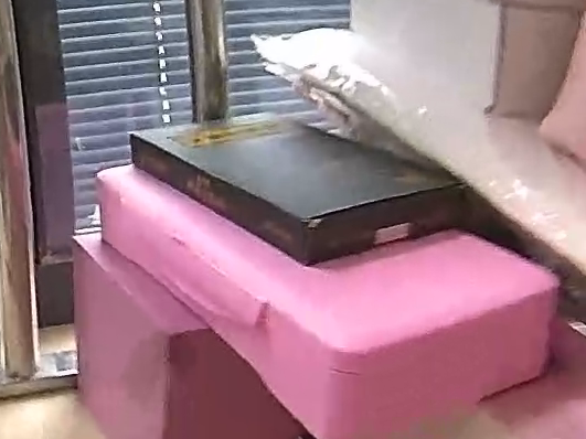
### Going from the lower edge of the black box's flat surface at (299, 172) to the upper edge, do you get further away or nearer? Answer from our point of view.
Further away.

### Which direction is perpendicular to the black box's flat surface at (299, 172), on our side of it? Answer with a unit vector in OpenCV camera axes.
[-0.01, -0.94, -0.34]

